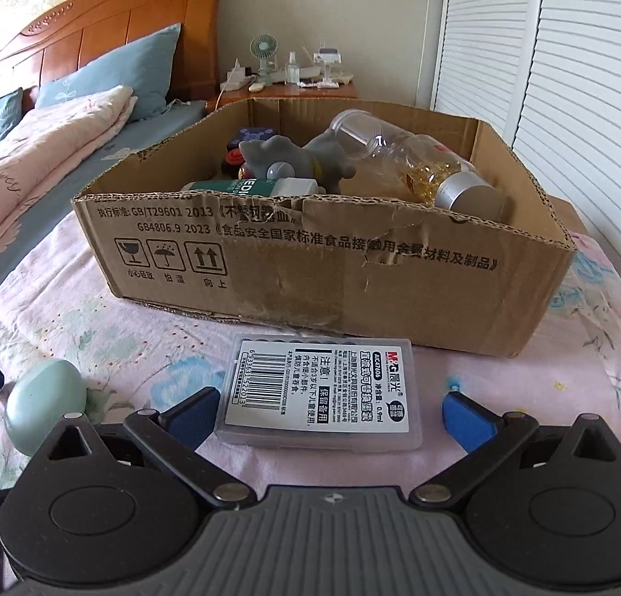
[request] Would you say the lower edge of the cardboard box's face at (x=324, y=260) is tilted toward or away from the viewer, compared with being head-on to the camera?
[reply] Away from the viewer.
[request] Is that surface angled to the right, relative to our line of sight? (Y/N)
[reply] N
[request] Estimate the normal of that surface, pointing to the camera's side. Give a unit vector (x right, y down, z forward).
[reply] x=-0.23, y=0.67, z=-0.71
